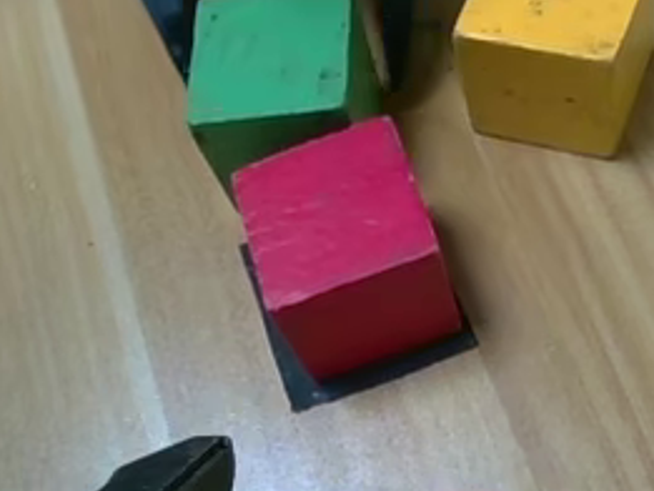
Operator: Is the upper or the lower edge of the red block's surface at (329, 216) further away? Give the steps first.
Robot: Normal (right, down, forward): x=-0.22, y=-0.50, z=-0.84
Result: upper
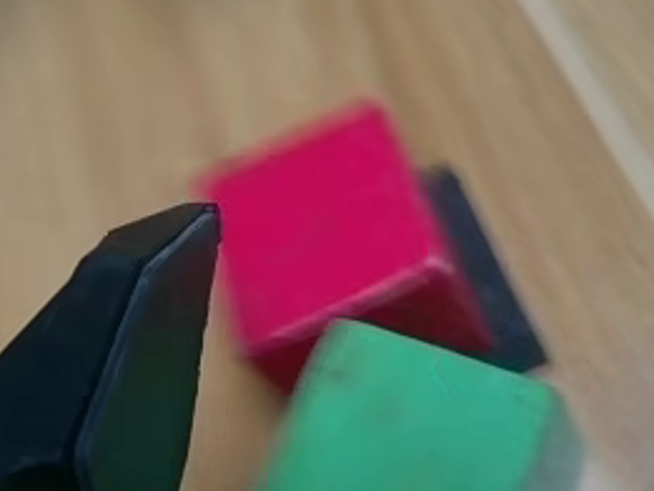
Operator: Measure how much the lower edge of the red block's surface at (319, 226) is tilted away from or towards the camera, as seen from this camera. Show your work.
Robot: Normal (right, down, forward): x=-0.36, y=-0.44, z=-0.82
Result: towards by 30 degrees
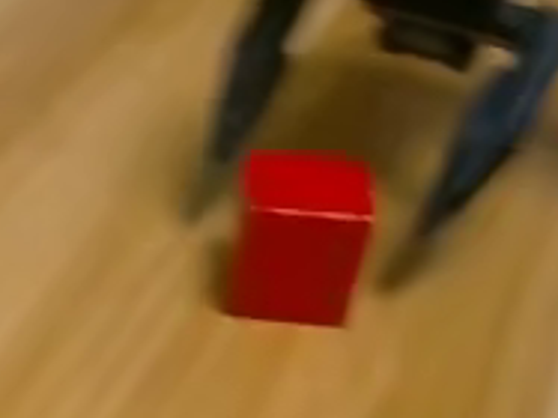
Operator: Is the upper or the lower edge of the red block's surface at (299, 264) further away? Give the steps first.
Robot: Normal (right, down, forward): x=0.05, y=0.50, z=-0.86
Result: lower
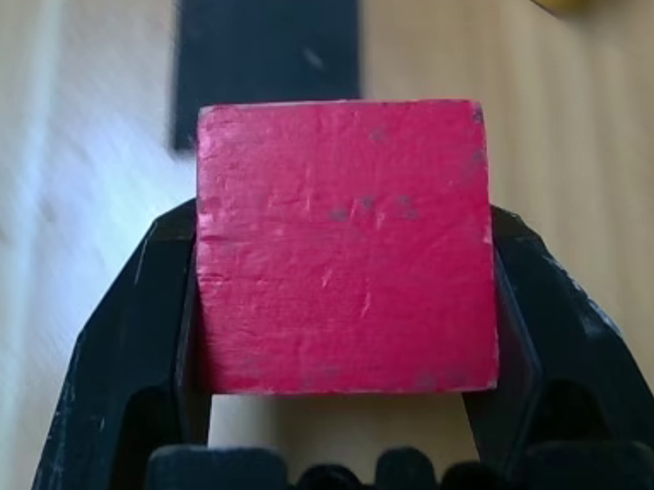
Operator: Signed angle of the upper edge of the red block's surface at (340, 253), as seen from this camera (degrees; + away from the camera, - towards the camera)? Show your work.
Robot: Normal (right, down, forward): x=0.02, y=-0.09, z=-1.00
Result: 5
